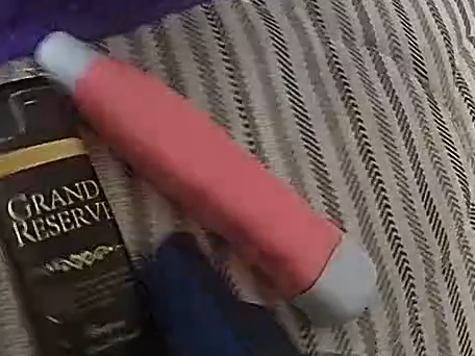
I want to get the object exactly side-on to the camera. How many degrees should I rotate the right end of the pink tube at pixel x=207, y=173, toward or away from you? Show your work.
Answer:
Ends: right x=363, y=309; left x=43, y=39
Axis, left to right (right, down, forward): (0.77, 0.63, 0.09)
Result: Turn it toward me by 3 deg
